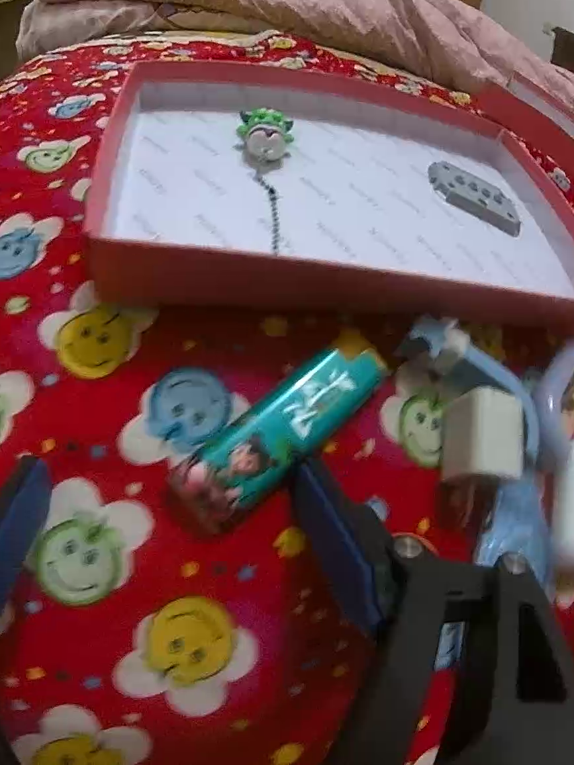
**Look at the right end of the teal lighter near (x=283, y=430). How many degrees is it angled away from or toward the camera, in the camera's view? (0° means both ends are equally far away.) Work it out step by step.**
Ends: right (x=372, y=345); left (x=188, y=508)
Axis, left to right (right, down, forward): x=0.69, y=-0.58, z=0.44
Result: 23° away from the camera

